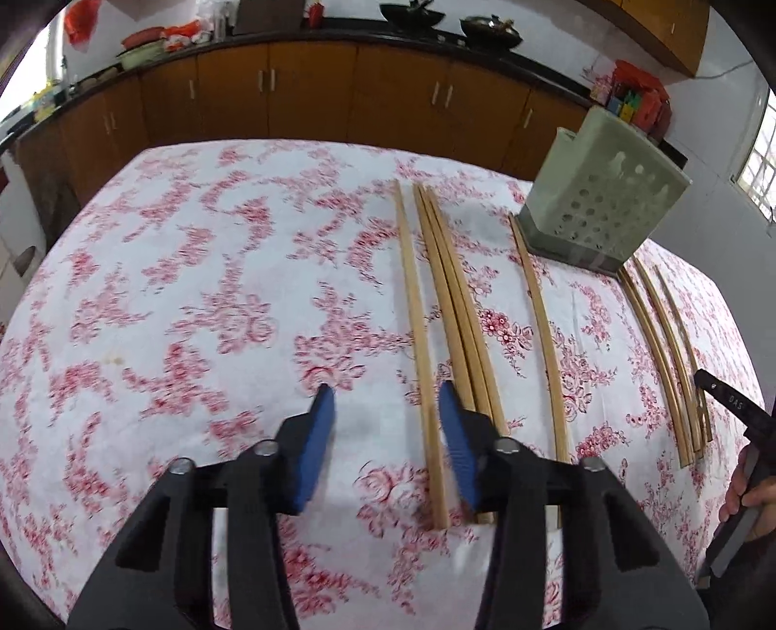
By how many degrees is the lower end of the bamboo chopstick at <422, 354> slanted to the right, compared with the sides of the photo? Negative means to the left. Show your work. Ends: lower <440, 529>; upper <395, 179>
Result: 7
